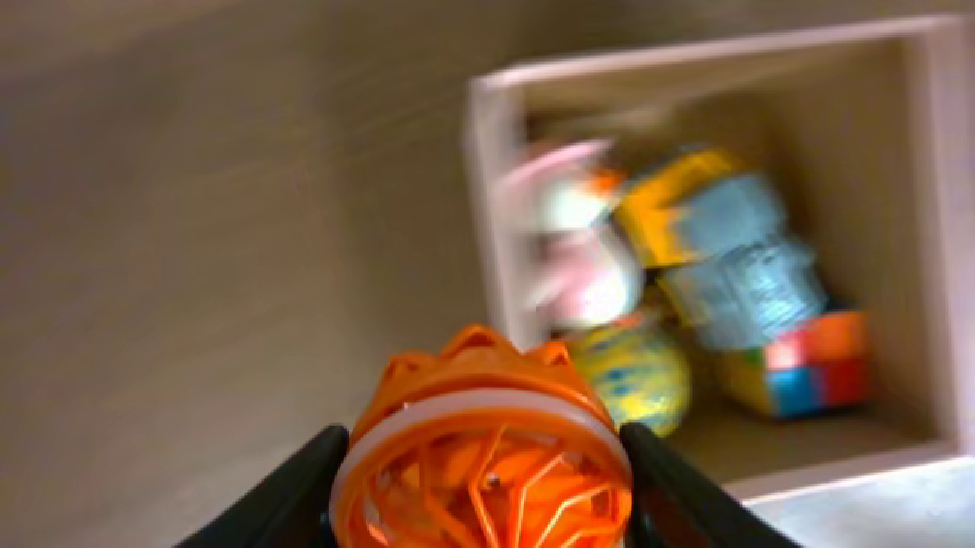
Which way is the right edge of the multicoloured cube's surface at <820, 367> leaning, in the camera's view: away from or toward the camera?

Away from the camera

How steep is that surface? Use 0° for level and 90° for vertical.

1°

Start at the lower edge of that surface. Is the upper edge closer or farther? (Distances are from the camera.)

Closer

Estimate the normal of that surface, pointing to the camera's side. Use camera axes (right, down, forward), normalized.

[0.08, 0.07, -0.99]

